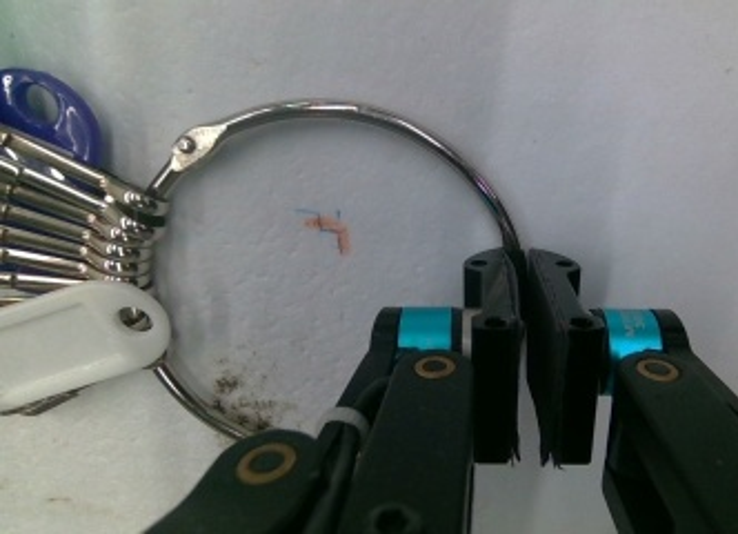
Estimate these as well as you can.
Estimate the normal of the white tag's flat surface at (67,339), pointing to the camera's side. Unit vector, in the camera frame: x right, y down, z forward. [-0.10, 0.42, -0.90]
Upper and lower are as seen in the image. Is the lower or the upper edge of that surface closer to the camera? the upper edge
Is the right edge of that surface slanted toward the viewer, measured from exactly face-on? yep
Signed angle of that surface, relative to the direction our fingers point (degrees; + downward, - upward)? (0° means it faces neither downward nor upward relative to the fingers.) 7
